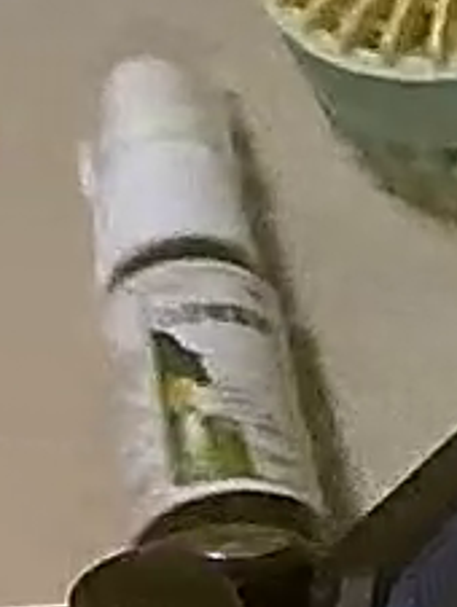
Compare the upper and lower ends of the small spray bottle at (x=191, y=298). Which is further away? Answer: The upper end.
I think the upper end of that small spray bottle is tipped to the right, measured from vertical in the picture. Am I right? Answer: No.
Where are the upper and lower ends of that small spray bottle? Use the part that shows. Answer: (x=146, y=54) and (x=243, y=540)
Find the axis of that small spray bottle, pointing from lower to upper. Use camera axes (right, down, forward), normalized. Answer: [-0.15, -0.70, 0.70]
